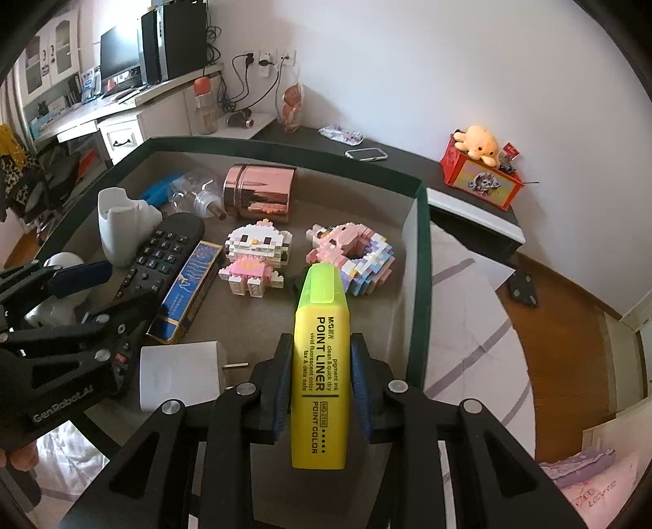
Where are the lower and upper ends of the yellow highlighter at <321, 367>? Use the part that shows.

<316, 469> and <324, 263>

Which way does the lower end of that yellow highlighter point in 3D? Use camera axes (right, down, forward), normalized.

(-0.03, 0.83, -0.56)

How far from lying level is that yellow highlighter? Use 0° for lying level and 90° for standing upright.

3°

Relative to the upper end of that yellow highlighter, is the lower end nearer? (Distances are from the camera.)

Yes

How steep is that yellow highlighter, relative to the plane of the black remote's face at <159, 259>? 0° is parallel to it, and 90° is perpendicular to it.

1°

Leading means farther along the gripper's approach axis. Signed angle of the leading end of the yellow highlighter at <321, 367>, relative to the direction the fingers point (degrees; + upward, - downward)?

44

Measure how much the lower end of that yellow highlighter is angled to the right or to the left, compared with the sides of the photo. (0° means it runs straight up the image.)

2° left

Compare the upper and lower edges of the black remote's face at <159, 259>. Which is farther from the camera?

Upper

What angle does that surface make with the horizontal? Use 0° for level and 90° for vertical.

2°

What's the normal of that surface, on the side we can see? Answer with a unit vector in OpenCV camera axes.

(0.13, -0.57, -0.81)

